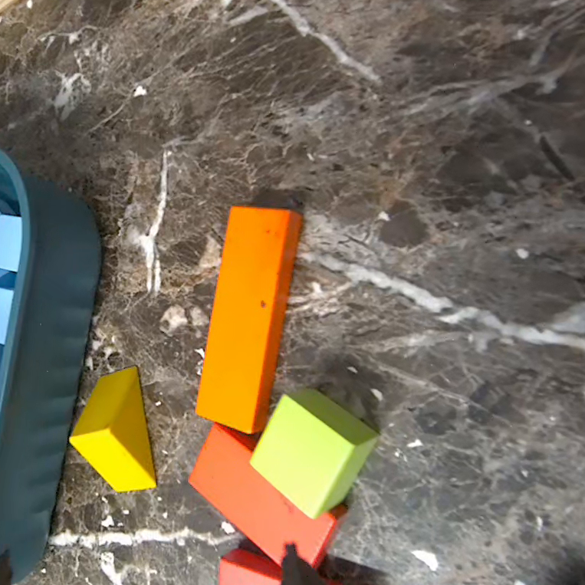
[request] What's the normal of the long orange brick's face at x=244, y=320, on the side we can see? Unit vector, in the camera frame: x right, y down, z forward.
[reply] (-0.40, -0.08, -0.91)
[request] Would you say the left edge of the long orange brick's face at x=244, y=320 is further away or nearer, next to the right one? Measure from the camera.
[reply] further away
